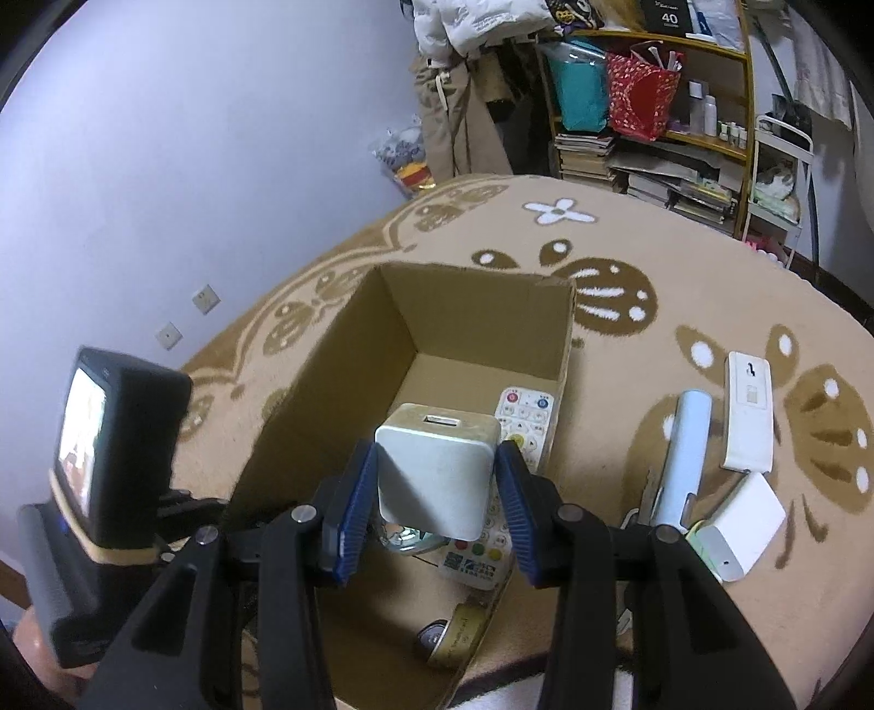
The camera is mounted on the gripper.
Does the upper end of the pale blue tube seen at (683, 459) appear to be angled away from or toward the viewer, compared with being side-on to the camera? Away
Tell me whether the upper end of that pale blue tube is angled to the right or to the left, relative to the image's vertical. Right
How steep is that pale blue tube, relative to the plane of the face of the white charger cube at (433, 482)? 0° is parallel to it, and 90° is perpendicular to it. 42°
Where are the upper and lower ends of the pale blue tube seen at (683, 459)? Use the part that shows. (697, 389) and (663, 527)
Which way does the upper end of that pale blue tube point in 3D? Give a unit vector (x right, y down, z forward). (0.51, -0.76, 0.40)
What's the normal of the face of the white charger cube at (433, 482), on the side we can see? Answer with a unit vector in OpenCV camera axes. (-0.20, 0.24, -0.95)
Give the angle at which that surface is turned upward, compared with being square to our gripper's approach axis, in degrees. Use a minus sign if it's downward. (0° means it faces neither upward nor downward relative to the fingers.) -1
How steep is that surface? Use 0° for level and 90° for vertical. 52°
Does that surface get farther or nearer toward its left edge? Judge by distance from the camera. Farther
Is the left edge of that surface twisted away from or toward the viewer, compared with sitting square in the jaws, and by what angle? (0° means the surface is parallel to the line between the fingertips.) 12° away
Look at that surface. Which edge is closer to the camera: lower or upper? Upper
